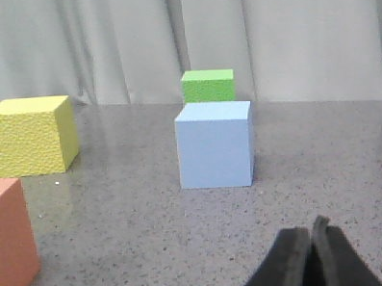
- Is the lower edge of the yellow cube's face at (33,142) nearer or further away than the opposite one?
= Further away.
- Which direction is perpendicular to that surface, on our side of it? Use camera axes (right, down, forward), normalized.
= [0.03, 0.31, -0.95]
